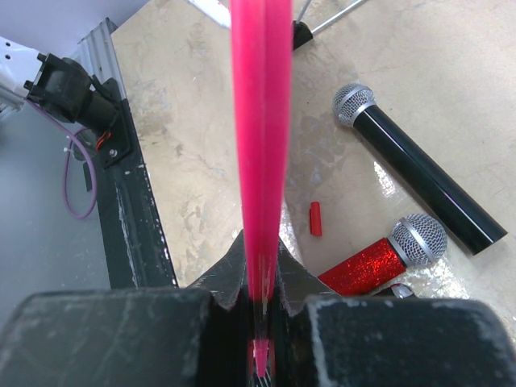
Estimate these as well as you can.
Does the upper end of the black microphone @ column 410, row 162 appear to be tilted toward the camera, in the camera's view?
no
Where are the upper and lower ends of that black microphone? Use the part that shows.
column 339, row 89 and column 489, row 245
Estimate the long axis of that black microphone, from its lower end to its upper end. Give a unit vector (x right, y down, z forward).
x=-0.49, y=-0.75, z=0.44
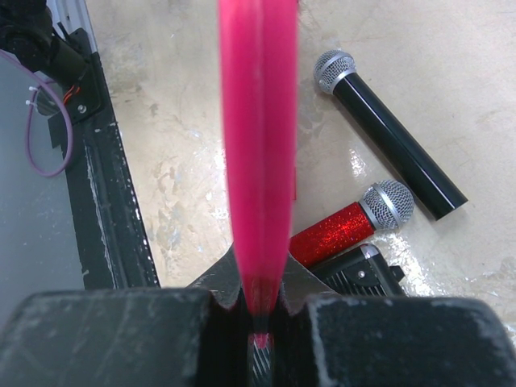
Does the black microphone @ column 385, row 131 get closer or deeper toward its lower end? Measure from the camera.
closer
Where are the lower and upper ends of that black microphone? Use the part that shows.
column 451, row 210 and column 321, row 55
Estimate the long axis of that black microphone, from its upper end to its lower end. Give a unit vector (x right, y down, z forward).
x=0.49, y=0.80, z=-0.34
